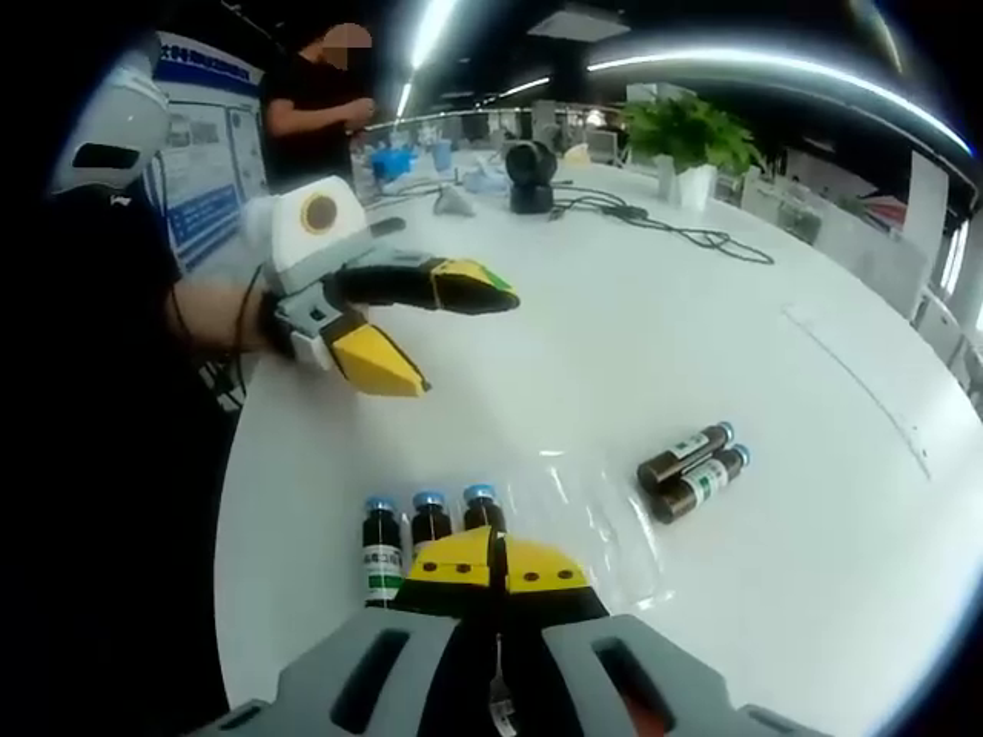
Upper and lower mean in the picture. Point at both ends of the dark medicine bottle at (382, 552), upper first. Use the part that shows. (382, 498) and (384, 607)
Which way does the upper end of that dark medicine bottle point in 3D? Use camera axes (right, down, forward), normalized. [-0.18, -0.57, 0.81]
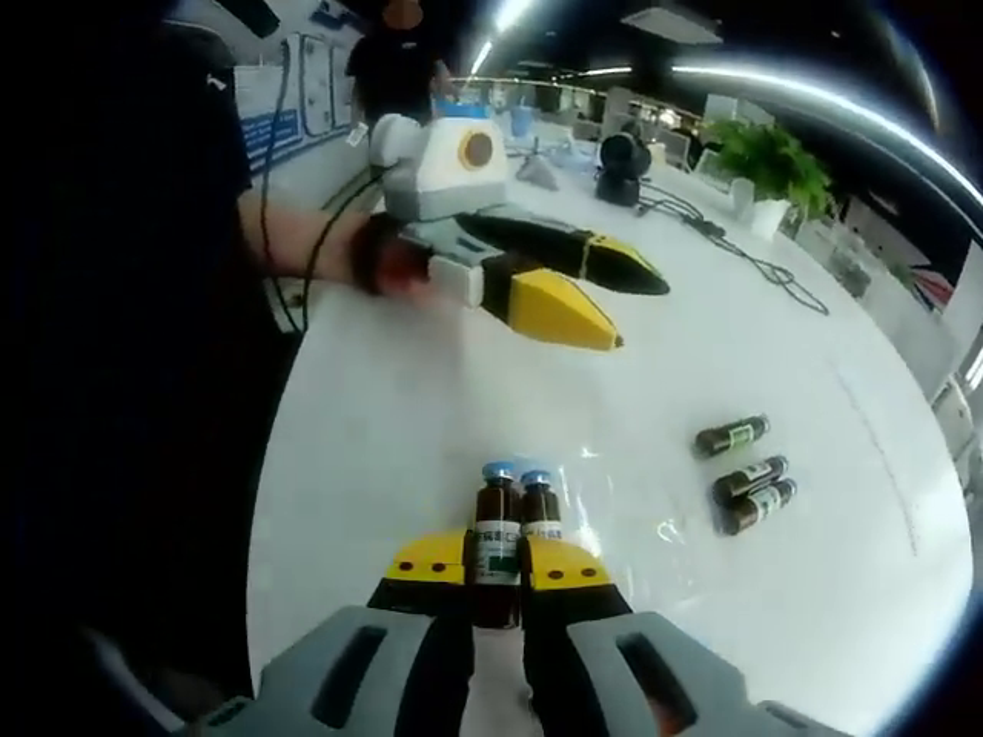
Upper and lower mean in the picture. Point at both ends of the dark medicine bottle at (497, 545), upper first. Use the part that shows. (497, 462) and (497, 627)
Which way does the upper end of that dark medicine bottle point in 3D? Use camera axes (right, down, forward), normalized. [0.03, -0.62, 0.79]
